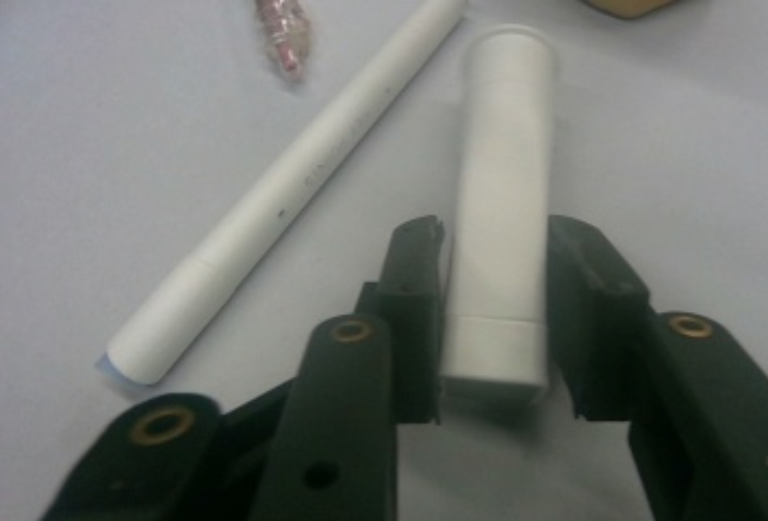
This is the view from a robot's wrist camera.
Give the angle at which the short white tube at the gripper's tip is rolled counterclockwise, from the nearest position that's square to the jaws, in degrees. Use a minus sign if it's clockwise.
-5
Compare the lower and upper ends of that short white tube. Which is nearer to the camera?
Lower
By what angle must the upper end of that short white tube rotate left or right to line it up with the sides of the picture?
Turn it 2° left
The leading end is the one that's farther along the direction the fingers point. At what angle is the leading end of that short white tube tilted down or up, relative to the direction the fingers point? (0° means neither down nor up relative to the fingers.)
49° up
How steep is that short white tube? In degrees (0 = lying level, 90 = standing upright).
6°
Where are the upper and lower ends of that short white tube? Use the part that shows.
(511, 27) and (494, 412)
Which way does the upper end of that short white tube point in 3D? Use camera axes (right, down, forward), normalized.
x=0.13, y=-0.92, z=0.37
